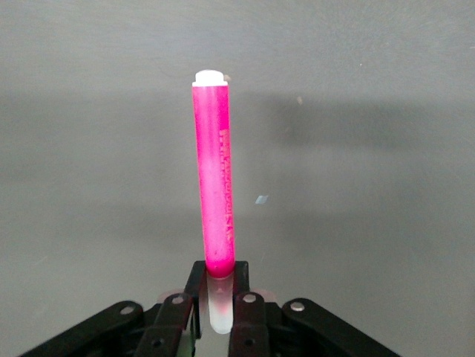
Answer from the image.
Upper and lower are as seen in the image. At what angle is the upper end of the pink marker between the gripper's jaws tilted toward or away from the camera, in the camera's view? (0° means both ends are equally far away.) toward the camera by 15°
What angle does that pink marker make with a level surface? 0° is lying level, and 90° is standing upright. 9°
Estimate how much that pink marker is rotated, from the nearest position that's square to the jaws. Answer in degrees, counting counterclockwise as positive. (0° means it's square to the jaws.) 1
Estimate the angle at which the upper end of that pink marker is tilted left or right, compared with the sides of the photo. left by 4°
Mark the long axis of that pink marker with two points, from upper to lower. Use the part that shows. (208, 70) and (221, 277)
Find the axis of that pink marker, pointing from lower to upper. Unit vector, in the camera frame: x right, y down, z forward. [-0.04, -0.97, -0.24]
